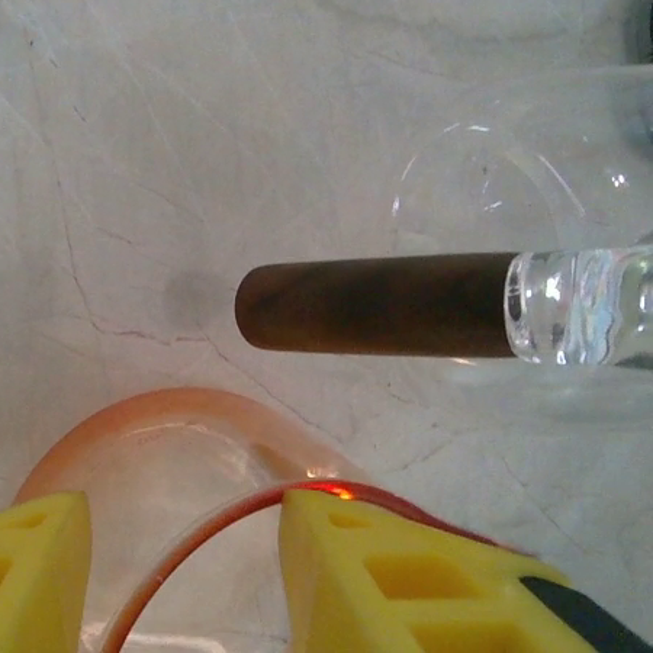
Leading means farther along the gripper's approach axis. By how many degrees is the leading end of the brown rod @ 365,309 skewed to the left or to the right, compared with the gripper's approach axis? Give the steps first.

Ends: left 235,309; right 514,309
Axis, right to left (right, down, forward): (-0.88, -0.02, 0.48)
Fingers: (-0.22, -0.47, 0.85)
Result: 50° left.

